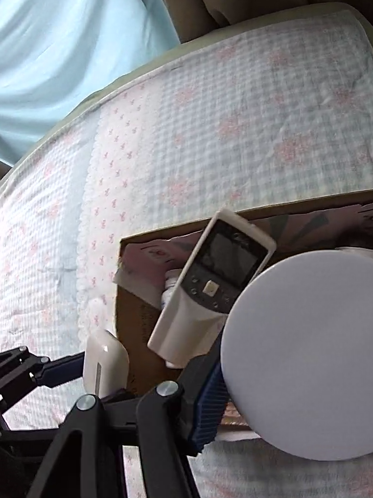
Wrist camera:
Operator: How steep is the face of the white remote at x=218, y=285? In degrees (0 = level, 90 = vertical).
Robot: 36°
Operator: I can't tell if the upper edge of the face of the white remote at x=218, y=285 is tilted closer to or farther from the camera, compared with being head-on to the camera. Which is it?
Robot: closer
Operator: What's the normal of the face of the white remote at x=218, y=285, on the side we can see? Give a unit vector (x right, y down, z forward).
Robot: x=-0.27, y=0.23, z=-0.93
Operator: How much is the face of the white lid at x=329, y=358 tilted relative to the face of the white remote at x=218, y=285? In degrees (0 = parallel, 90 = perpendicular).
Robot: 29°
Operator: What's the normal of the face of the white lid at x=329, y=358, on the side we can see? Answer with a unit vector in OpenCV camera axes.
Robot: x=-0.49, y=-0.22, z=-0.85
